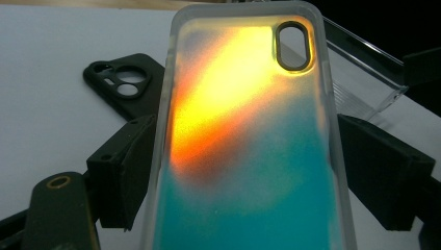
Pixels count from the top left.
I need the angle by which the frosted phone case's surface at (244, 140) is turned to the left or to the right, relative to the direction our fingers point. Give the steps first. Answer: Normal (right, down, forward): [-0.08, -0.26, -0.96]
Fingers: [0.00, -0.30, 0.95]
Result: 6 deg left.
